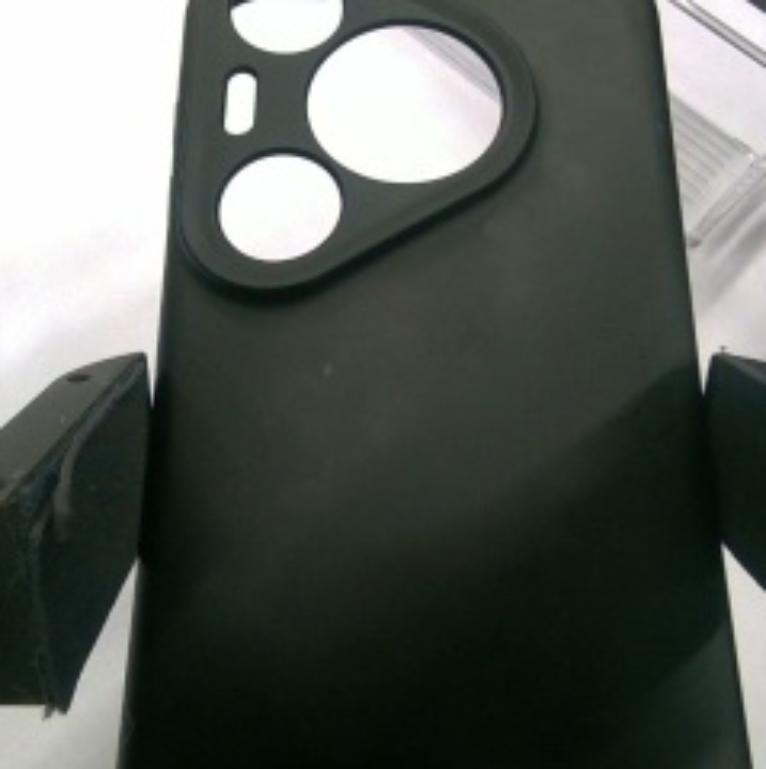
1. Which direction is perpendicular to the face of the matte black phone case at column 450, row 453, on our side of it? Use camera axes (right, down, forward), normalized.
[-0.01, -0.23, -0.97]
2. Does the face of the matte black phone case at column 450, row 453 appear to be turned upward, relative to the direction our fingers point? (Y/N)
Y
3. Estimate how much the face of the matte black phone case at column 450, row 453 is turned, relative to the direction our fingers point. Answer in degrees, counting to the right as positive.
-4
